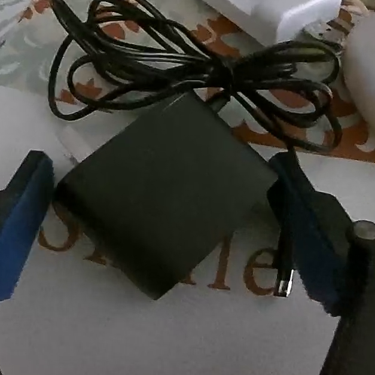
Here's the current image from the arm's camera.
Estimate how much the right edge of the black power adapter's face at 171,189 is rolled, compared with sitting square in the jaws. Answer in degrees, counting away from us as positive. 4
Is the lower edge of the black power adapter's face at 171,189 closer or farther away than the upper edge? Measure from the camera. closer
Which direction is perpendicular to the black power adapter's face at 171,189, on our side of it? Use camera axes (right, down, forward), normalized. [0.16, -0.21, -0.96]
